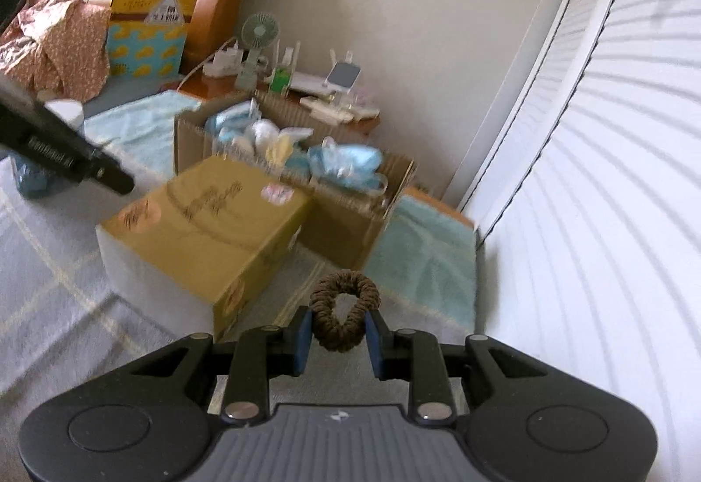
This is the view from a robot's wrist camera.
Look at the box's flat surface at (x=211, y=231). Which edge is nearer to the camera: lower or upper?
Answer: lower
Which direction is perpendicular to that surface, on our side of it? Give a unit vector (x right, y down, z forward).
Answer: (0.34, -0.72, -0.61)
